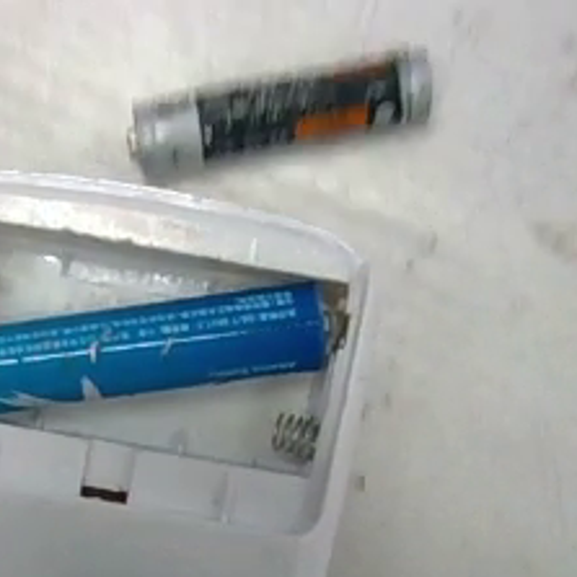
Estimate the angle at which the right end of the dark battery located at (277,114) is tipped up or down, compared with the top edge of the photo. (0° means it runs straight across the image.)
Up by 11°
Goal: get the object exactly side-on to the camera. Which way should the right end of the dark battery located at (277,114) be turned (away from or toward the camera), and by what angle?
Turn it toward the camera by 3°
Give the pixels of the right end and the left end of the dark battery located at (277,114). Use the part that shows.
(432,84) and (131,143)
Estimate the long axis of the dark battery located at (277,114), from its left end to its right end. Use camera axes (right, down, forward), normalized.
x=0.99, y=-0.14, z=0.05
